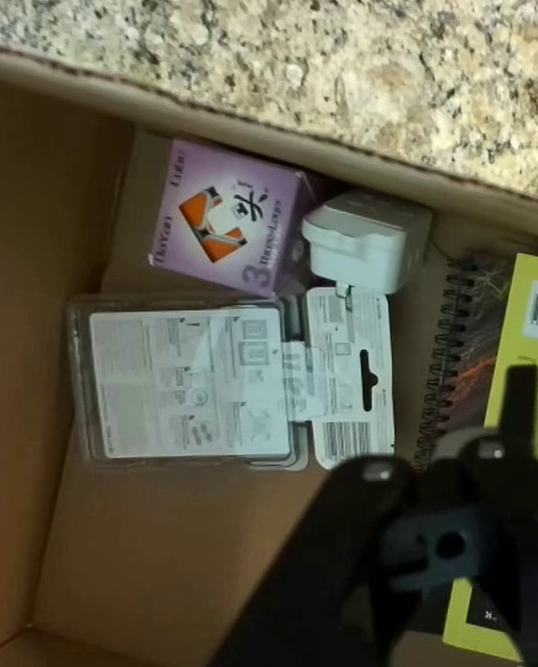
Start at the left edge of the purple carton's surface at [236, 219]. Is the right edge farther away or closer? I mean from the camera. Closer.
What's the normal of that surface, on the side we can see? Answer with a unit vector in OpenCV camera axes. (-0.43, 0.12, -0.90)
